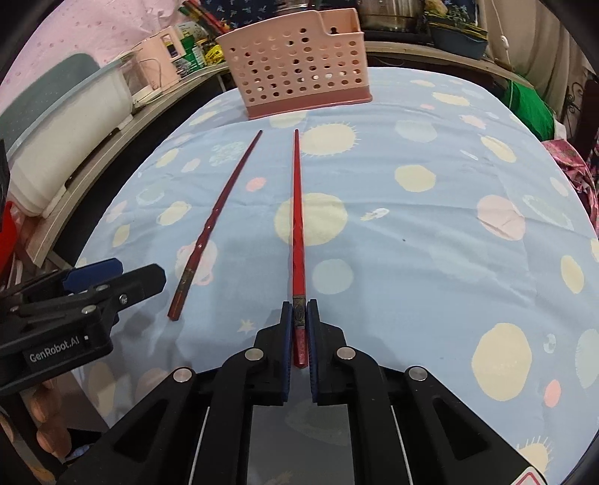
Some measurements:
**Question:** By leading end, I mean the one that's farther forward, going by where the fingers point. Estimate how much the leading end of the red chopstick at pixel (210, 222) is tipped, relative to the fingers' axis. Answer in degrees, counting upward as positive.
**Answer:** 44

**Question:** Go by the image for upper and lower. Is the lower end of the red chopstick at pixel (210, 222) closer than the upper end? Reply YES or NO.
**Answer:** YES

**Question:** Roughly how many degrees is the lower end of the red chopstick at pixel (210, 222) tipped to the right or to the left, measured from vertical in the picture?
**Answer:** 25° to the left.

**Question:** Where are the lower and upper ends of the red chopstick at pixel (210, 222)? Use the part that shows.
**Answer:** (172, 320) and (261, 130)

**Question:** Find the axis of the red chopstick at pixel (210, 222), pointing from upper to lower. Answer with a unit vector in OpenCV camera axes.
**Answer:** [-0.17, 0.82, -0.55]

